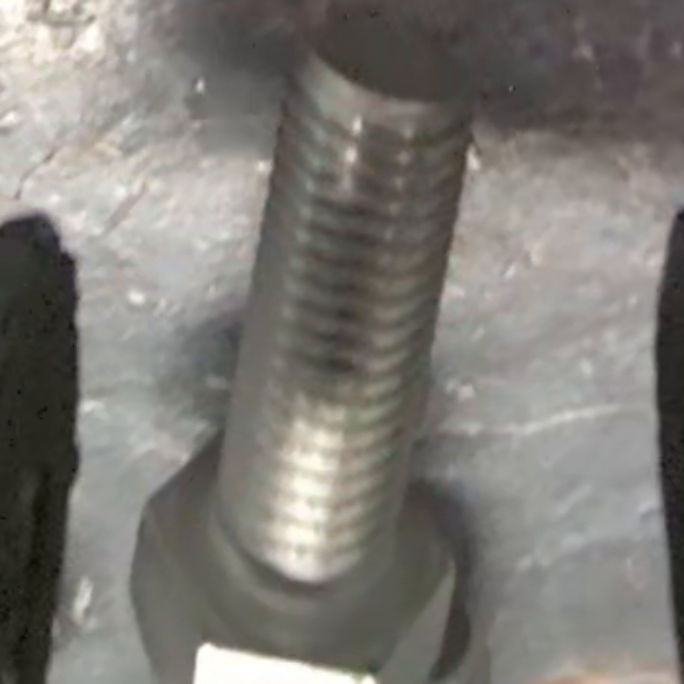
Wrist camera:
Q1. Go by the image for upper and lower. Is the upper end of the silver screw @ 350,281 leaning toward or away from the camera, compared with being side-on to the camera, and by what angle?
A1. toward the camera by 30 degrees

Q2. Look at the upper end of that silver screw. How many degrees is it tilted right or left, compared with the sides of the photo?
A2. right by 12 degrees

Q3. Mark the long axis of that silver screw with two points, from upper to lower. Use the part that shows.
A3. 402,27 and 289,579

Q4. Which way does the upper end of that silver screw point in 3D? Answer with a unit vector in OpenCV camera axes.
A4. (0.20, -0.83, -0.52)

